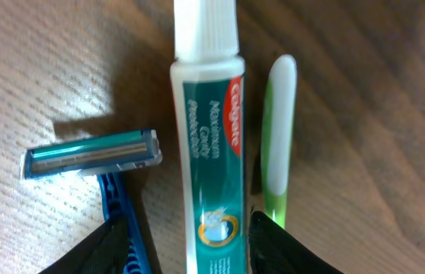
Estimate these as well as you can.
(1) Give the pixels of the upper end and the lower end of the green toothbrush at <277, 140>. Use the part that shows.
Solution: <281, 55> and <272, 226>
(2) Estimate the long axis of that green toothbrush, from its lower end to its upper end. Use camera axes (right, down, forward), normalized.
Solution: (-0.03, -0.94, -0.33)
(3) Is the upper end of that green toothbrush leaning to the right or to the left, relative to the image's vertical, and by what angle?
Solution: To the right by 3 degrees.
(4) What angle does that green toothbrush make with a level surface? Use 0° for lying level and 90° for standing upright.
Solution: 2 degrees.
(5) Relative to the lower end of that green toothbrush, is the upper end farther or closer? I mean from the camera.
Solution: Closer.
